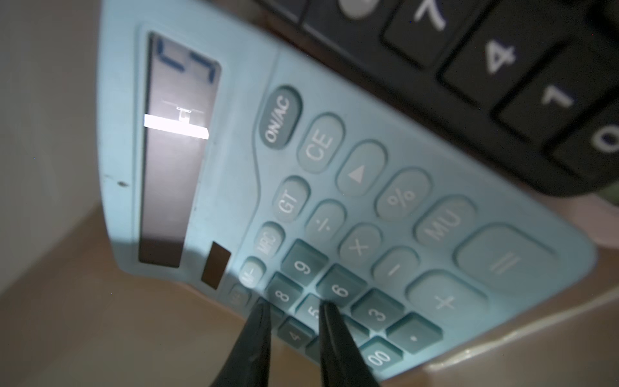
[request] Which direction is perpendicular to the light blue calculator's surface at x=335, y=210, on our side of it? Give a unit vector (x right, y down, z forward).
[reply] [-0.21, 0.45, -0.87]
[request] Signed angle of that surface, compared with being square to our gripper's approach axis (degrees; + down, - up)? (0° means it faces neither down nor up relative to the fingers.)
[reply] 1
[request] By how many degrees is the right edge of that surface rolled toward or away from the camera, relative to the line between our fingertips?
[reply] 14° toward
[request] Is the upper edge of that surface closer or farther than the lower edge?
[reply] closer
